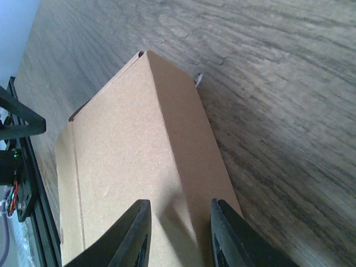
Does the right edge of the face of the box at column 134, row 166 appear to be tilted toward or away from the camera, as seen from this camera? toward
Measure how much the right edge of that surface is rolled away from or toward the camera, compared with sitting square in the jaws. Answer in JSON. {"direction": "toward", "degrees": 39}
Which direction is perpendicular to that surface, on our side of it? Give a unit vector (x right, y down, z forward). x=-0.64, y=-0.12, z=-0.76
